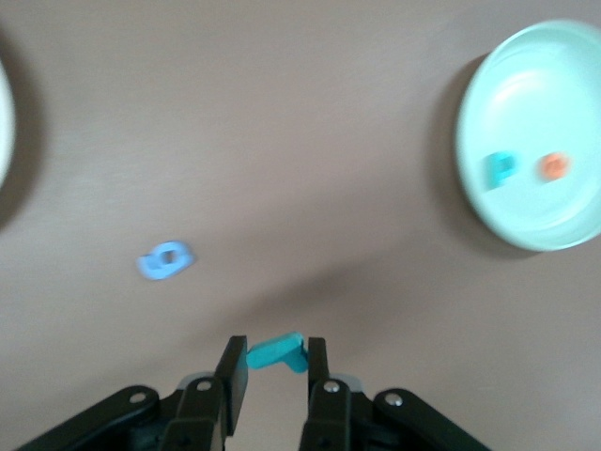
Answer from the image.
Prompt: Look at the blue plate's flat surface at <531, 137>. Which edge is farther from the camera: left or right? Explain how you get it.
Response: Normal (right, down, forward): x=0.22, y=0.05, z=-0.97
Result: Right.

